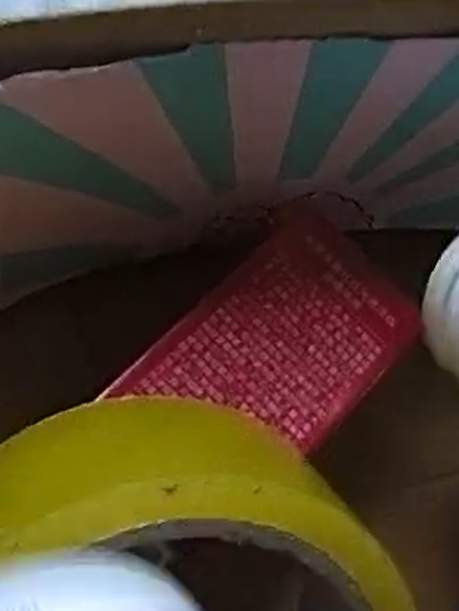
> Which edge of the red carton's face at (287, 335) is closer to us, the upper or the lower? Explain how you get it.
Normal (right, down, forward): x=0.29, y=-0.38, z=-0.88
Result: The lower edge
